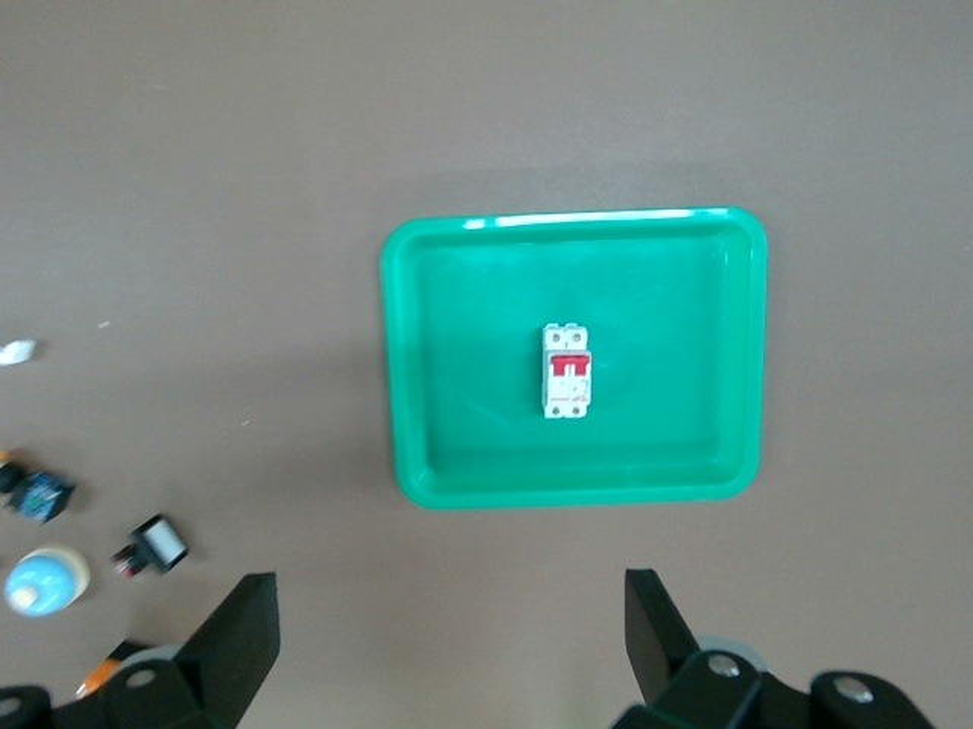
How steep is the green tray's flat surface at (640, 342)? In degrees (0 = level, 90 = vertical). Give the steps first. Normal (right, down, forward): [-0.02, 0.17, -0.99]
Up: [-0.02, 0.17, -0.99]
Result: 0 degrees.
